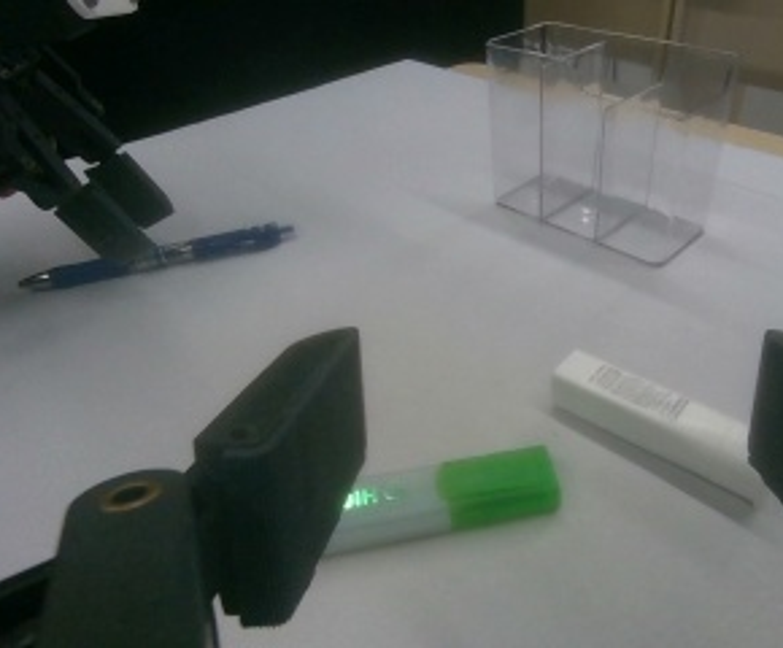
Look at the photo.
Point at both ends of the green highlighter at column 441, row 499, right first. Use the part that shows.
column 555, row 477 and column 321, row 522
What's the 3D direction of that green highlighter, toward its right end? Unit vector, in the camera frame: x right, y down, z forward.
x=0.99, y=-0.14, z=-0.02
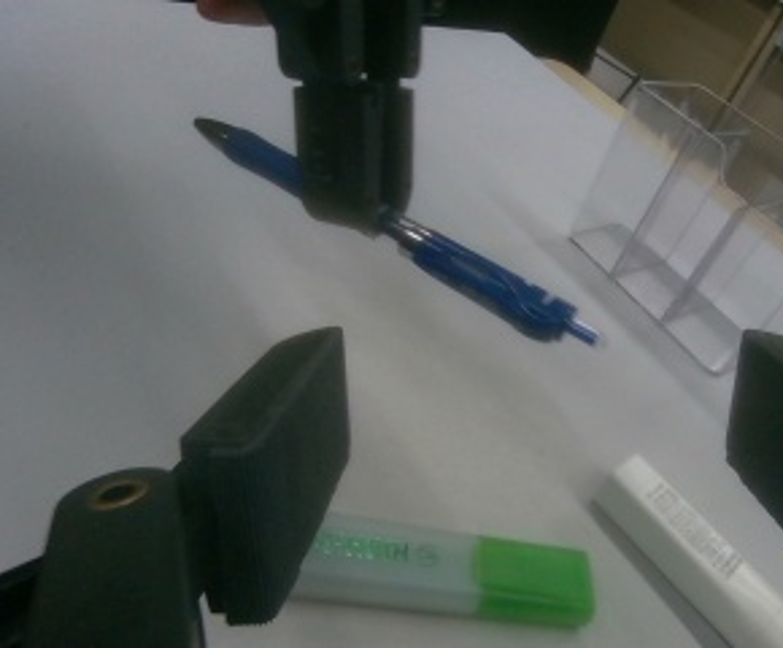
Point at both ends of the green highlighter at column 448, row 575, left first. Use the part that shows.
column 303, row 553 and column 593, row 596
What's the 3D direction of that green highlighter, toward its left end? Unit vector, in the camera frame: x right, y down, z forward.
x=-0.97, y=-0.24, z=-0.07
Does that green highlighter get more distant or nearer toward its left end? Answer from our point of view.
Nearer.
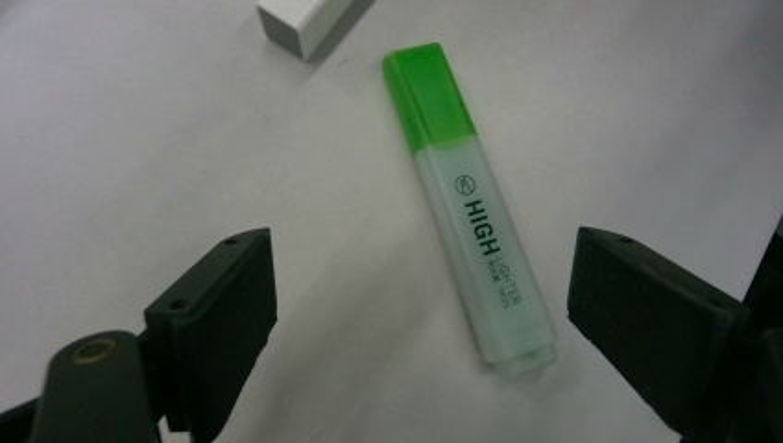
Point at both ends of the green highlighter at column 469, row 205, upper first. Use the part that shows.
column 408, row 45 and column 530, row 370
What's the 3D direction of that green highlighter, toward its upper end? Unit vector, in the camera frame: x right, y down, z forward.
x=-0.31, y=-0.93, z=0.19
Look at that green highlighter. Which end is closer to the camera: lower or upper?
The lower end.
